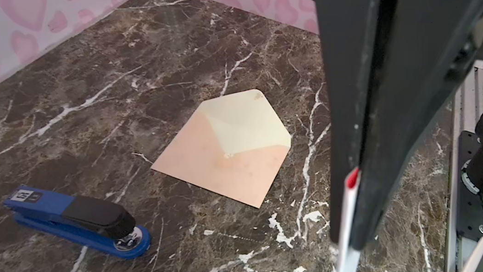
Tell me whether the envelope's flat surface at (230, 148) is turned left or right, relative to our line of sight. left
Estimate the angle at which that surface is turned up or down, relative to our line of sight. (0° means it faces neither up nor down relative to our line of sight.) 40 deg up
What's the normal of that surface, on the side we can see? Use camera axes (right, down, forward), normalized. (-0.09, -0.67, -0.74)
